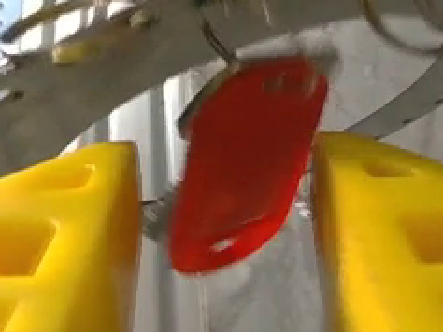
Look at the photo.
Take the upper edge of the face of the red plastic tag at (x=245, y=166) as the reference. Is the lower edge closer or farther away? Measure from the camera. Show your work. Normal (right, down, forward): (0.20, 0.61, -0.76)
Result: farther away
